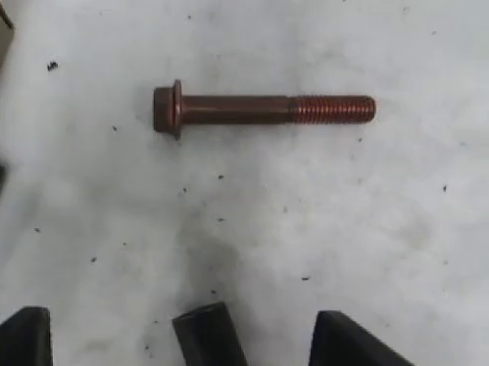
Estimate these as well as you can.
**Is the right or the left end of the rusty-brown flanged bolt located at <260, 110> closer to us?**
left

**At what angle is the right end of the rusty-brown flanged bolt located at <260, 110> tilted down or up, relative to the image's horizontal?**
0 deg

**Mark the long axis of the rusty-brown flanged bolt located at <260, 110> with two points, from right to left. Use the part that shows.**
<375, 109> and <154, 111>

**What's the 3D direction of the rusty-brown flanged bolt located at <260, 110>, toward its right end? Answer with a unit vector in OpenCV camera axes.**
(0.99, 0.00, 0.13)

